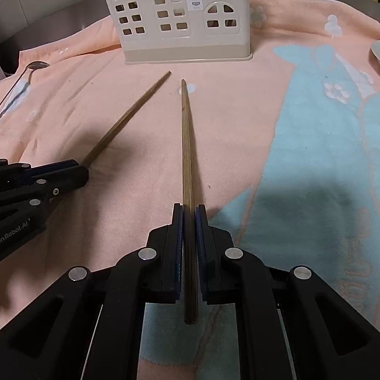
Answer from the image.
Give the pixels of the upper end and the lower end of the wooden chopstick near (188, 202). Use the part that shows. (185, 79) and (191, 324)
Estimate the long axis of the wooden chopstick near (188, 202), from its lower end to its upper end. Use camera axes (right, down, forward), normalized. x=-0.02, y=-0.82, z=0.57
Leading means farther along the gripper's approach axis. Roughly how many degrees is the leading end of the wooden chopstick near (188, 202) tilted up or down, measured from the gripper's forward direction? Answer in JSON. {"direction": "up", "degrees": 32}
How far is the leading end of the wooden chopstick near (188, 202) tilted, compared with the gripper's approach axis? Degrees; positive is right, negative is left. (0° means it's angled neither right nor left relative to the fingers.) -1
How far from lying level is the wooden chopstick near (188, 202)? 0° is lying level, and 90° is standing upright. 2°
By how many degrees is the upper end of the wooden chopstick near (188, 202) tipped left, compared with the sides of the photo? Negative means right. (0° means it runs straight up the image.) 1
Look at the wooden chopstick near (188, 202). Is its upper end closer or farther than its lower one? farther
